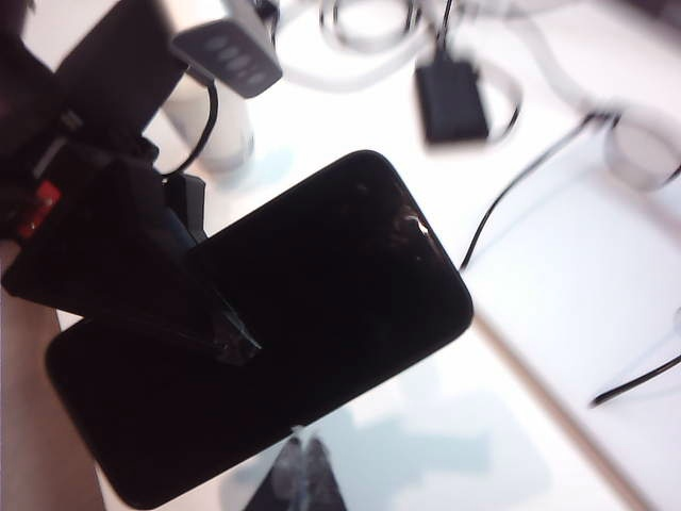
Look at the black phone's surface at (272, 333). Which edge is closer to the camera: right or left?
the right edge
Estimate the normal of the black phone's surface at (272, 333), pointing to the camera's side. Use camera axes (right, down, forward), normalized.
[-0.15, 0.00, -0.99]
